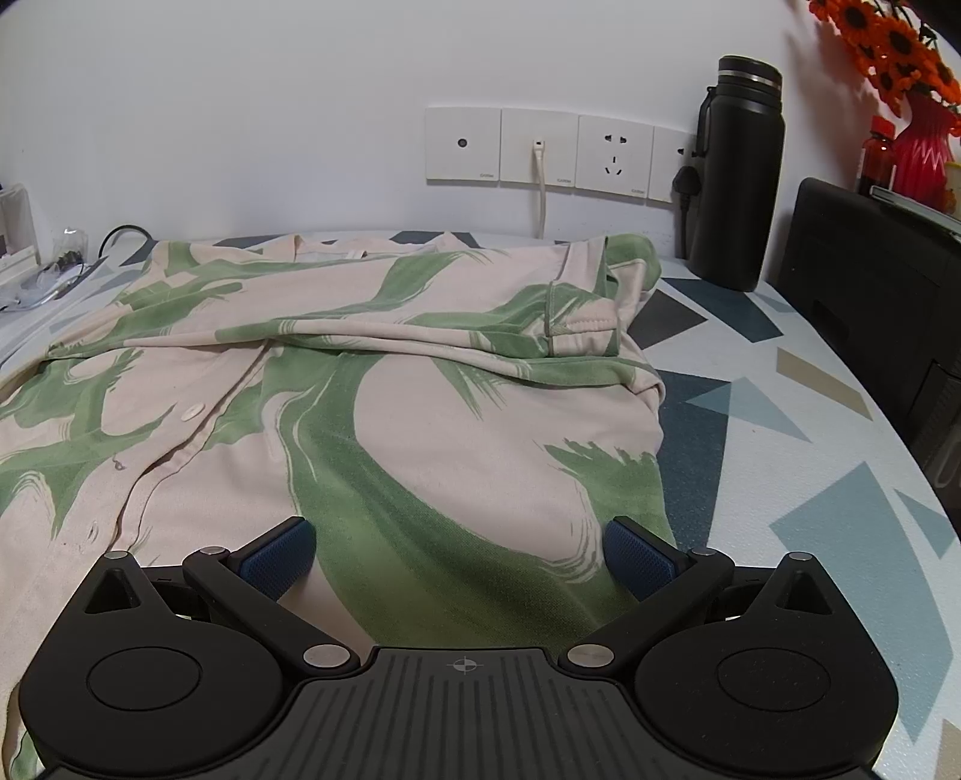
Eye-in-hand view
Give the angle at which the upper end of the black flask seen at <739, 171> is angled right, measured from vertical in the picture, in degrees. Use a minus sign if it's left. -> 2
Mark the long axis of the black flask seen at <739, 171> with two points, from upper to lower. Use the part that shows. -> <738, 56> and <728, 288>
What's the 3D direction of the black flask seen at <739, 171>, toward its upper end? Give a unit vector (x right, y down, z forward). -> [-0.04, -0.86, -0.51]
